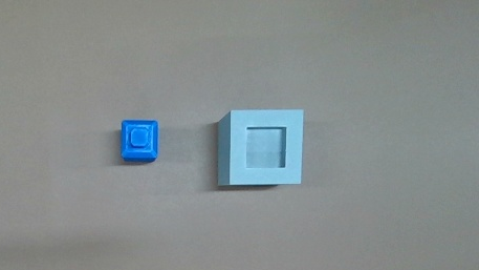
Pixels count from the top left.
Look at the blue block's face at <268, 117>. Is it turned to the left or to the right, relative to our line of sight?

To the right.

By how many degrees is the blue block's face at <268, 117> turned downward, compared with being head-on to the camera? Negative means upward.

-12

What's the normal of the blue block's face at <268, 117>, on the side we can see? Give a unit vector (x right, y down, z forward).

(0.24, -0.16, -0.96)

